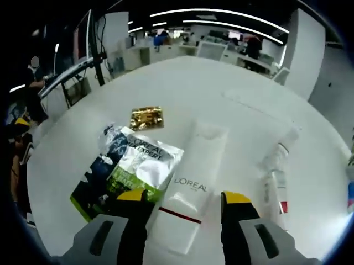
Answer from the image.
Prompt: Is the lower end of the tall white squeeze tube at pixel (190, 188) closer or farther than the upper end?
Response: Closer

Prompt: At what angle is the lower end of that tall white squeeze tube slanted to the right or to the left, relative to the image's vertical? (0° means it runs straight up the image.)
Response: 20 deg to the left

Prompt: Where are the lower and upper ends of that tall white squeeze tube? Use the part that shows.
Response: (165, 248) and (211, 124)

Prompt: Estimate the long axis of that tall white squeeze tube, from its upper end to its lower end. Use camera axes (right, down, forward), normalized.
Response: [-0.37, 0.56, -0.74]

